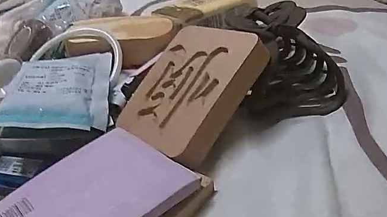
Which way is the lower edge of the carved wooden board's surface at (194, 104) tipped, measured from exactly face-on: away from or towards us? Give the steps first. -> Normal (right, down, forward): x=-0.54, y=-0.53, z=-0.65
Result: towards us
